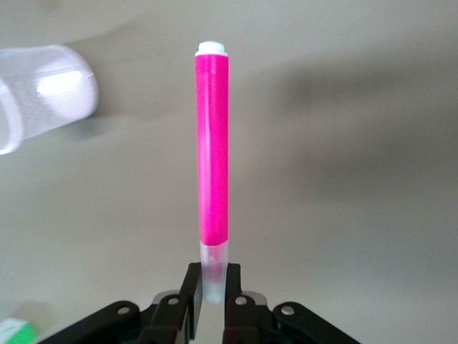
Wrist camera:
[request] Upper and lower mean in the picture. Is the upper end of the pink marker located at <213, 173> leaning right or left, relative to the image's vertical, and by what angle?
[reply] 1° left
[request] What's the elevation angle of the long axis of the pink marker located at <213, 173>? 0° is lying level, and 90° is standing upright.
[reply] 7°
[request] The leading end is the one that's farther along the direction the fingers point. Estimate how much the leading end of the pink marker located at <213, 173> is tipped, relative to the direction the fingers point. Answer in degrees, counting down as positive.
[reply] 74
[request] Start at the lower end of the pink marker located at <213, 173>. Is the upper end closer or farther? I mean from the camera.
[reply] closer
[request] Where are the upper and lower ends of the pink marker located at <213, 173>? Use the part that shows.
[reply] <210, 41> and <215, 303>
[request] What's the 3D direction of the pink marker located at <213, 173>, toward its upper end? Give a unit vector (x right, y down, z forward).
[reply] [0.00, -0.94, -0.35]
